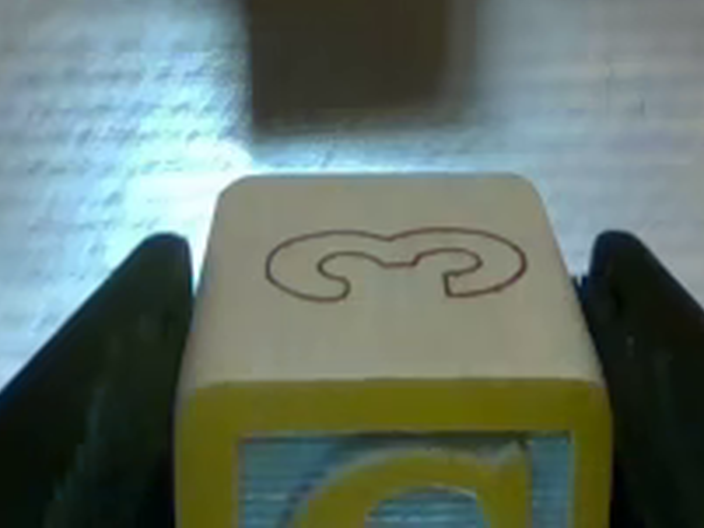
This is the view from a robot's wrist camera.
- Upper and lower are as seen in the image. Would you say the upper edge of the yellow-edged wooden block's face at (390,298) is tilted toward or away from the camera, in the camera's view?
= away from the camera
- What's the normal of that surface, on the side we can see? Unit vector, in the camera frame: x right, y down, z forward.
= [-0.01, -0.86, -0.52]
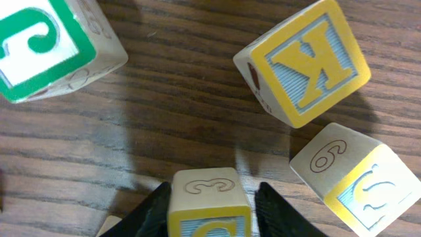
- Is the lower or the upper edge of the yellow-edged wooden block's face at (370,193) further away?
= the lower edge
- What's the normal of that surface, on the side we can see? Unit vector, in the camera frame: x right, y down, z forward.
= [0.06, 0.23, -0.97]
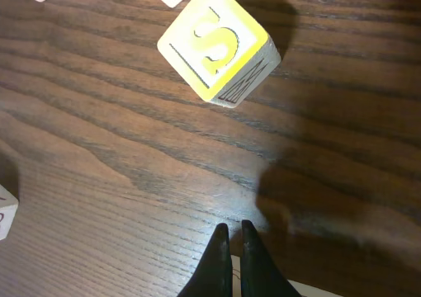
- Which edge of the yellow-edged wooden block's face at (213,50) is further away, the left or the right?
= the left edge
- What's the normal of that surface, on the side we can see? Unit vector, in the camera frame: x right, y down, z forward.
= [-0.37, 0.06, -0.92]
